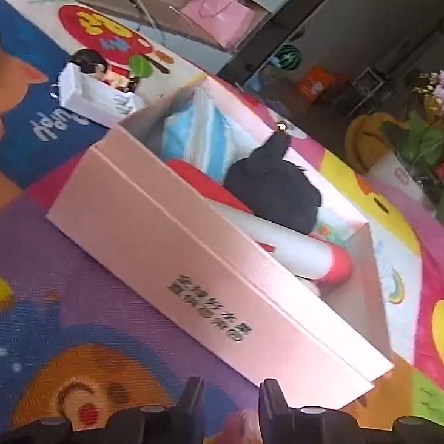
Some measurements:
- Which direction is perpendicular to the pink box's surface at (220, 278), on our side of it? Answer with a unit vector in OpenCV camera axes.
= [-0.18, 0.37, -0.91]
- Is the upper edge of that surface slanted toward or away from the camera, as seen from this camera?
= Toward.
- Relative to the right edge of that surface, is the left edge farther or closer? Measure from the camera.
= Farther.
